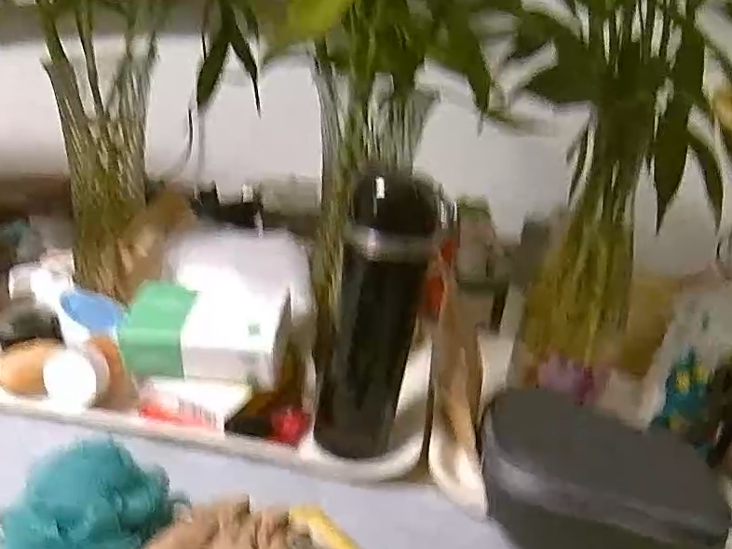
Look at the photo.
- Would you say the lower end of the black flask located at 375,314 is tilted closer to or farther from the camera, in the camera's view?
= Farther
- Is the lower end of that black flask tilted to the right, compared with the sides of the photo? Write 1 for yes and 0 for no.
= 0
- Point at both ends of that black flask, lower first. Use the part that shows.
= 341,457 and 404,173
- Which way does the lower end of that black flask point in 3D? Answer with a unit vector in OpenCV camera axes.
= [-0.19, 0.89, 0.40]
